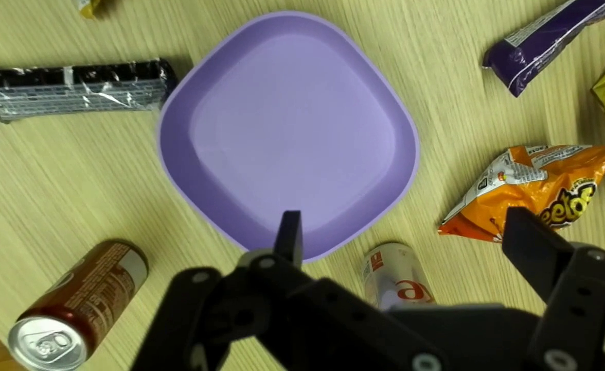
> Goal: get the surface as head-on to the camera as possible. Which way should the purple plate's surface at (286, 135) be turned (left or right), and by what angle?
Turn it right by 7 degrees
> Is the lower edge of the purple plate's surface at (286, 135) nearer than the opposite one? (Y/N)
N
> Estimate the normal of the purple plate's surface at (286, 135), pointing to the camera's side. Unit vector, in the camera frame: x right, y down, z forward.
x=-0.07, y=0.39, z=-0.92
